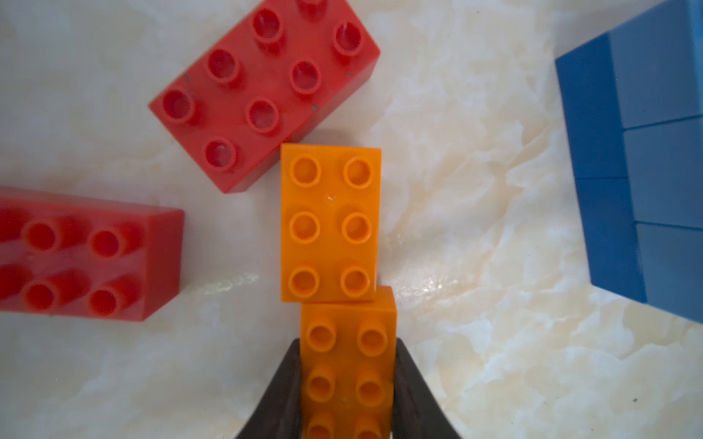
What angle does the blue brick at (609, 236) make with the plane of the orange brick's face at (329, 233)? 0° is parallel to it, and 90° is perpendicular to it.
0 degrees
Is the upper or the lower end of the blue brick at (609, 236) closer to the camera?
upper
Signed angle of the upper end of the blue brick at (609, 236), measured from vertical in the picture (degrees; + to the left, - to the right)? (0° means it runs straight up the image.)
8
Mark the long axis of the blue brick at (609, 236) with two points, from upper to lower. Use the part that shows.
(600, 174) and (619, 300)
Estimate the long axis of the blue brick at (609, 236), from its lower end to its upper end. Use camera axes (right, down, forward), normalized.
(-0.29, -0.95, -0.15)
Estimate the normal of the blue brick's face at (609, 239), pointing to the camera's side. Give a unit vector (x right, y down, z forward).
(-0.96, 0.29, -0.02)
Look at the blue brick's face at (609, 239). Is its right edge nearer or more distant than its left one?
nearer
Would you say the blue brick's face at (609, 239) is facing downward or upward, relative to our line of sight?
down
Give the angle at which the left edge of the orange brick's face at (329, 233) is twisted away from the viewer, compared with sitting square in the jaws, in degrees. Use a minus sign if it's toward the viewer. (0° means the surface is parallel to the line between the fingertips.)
-3
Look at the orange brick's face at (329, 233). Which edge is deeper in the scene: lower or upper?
lower
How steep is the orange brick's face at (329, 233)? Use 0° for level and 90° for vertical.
3 degrees
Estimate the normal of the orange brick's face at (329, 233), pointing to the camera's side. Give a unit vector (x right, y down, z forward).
(0.06, 0.14, -0.99)
